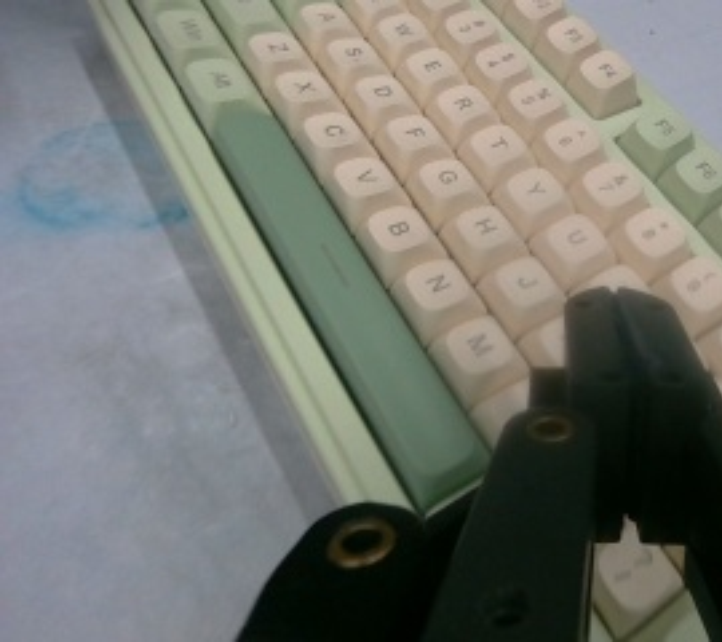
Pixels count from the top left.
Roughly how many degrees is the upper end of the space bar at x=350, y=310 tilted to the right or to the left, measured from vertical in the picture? 31 degrees to the left
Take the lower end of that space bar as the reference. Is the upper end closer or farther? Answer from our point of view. farther
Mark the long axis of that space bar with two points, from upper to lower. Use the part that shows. x=227, y=105 and x=459, y=489
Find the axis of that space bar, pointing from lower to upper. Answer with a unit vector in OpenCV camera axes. x=-0.43, y=-0.75, z=0.50
